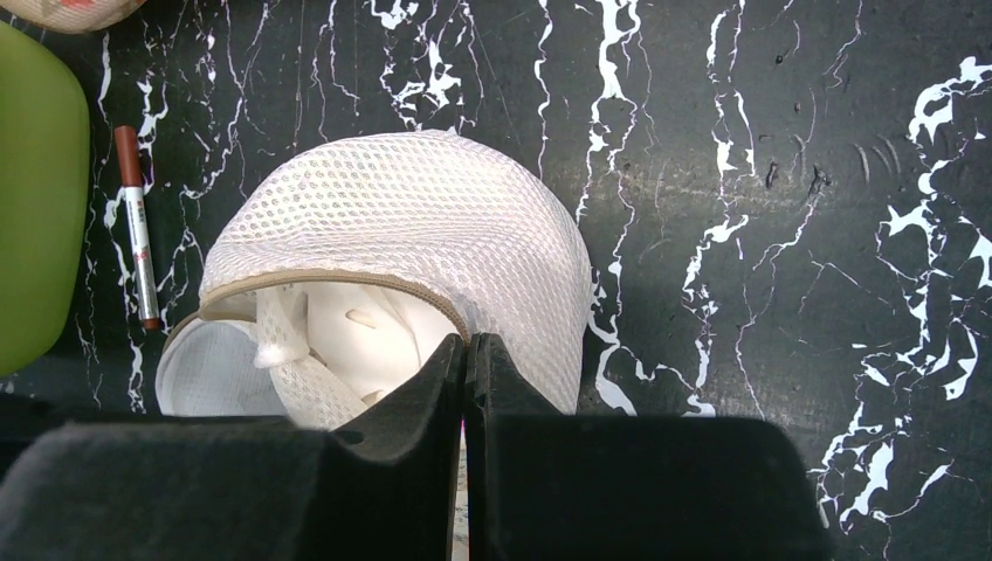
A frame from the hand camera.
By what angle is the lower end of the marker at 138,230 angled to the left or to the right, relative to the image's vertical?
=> 8 degrees right
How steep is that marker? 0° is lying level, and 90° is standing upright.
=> 2 degrees
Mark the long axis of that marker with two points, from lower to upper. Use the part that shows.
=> 152,329 and 123,126
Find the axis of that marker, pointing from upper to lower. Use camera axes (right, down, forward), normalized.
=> [0.09, 0.99, 0.07]
